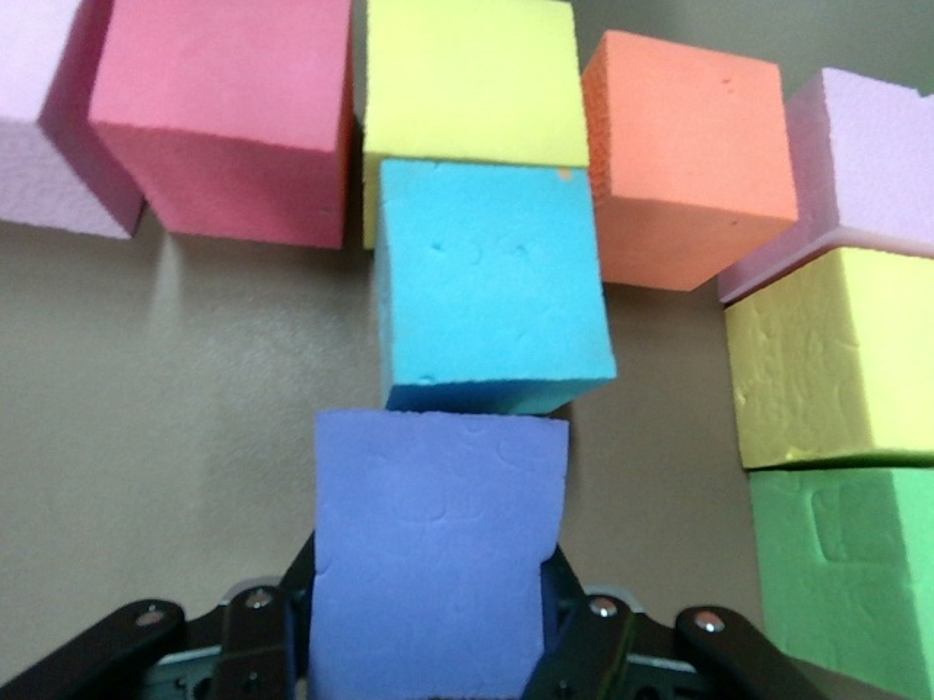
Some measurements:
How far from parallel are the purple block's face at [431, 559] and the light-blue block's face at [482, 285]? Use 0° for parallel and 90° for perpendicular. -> 5°
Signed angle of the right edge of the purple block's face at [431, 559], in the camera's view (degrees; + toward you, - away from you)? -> -9
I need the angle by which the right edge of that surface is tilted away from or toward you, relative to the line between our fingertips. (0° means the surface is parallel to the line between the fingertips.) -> 14° away
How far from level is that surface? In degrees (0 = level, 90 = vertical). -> 3°
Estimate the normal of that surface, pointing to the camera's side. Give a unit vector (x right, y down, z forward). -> (0.22, -0.22, -0.95)
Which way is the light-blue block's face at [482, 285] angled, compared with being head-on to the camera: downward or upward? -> Up
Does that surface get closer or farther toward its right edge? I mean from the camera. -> Farther
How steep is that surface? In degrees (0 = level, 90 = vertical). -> 3°
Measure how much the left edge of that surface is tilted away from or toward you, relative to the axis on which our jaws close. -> 12° toward
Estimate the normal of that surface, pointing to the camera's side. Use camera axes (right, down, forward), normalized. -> (0.20, -0.30, -0.93)
